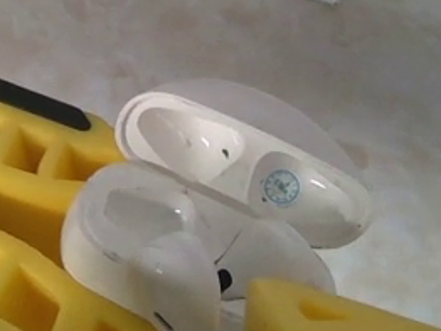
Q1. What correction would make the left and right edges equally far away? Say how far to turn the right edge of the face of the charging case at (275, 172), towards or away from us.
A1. Turn it away from us by 1°

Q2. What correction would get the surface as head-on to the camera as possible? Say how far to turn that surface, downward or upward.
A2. Turn it upward by 32°

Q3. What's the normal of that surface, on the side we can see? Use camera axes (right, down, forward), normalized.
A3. x=-0.08, y=0.53, z=-0.85

